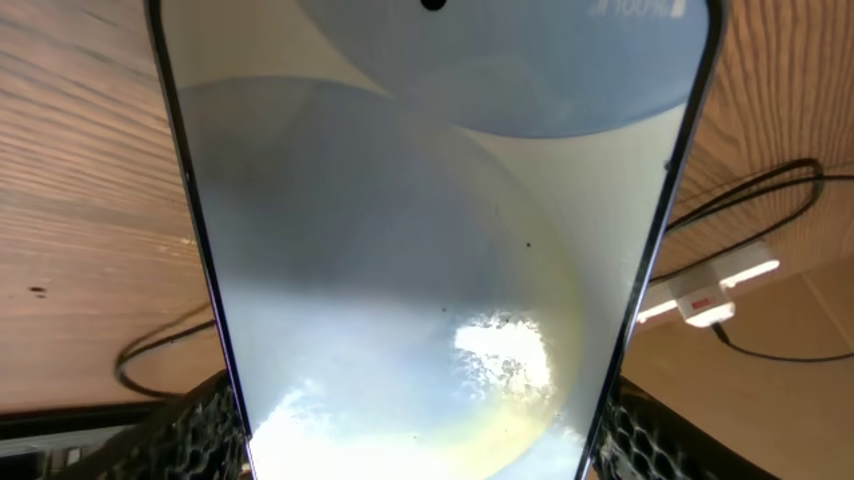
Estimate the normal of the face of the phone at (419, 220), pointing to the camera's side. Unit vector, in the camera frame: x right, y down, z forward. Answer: (-0.04, 0.44, -0.90)
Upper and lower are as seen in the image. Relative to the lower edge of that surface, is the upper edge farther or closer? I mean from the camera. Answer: closer
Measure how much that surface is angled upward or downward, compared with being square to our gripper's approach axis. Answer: 0°
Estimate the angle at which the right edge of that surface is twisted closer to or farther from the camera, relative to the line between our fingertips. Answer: closer to the camera by 2°
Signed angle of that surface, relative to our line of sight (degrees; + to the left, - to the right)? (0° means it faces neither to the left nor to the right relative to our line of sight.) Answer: 3
